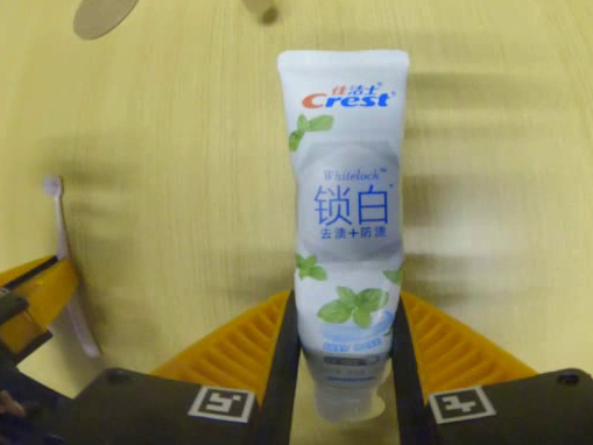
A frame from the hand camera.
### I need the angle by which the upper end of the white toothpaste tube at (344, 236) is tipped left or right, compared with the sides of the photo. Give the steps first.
Ends: upper (345, 49); lower (343, 421)
Result: 0°

